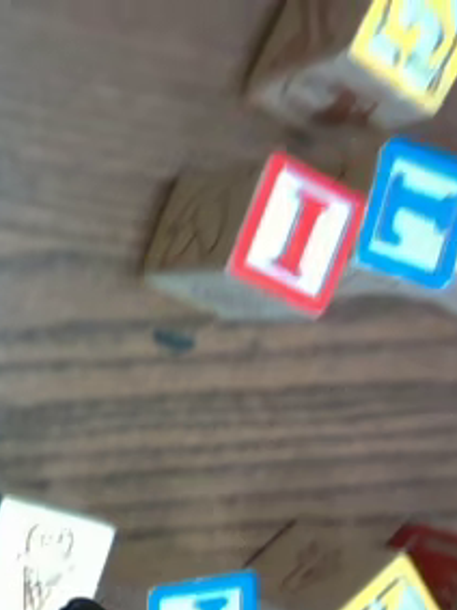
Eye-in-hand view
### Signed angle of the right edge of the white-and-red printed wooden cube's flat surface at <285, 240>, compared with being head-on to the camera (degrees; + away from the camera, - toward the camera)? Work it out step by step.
Normal (right, down, forward): x=0.67, y=0.00, z=-0.74
Result: 45

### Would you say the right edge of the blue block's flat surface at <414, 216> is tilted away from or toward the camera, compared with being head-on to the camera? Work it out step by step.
Normal (right, down, forward): x=0.67, y=0.01, z=-0.75
Result: away

